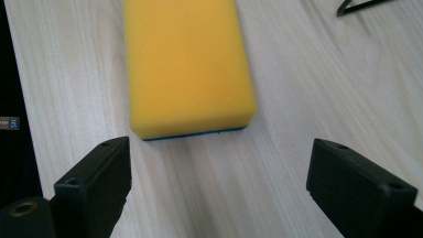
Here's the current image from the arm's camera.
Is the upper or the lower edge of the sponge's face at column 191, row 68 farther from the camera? the upper edge
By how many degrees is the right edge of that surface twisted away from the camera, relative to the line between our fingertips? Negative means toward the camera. 0
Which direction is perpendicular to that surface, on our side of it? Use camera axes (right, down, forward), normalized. [0.07, -0.30, -0.95]
